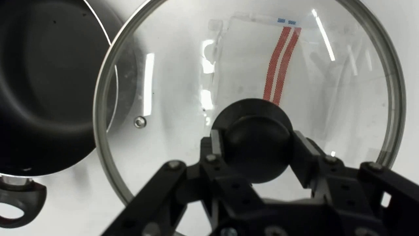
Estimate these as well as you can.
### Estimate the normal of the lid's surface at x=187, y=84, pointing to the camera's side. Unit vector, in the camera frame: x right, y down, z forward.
(-0.06, 0.29, -0.96)

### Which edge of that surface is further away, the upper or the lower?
Lower.

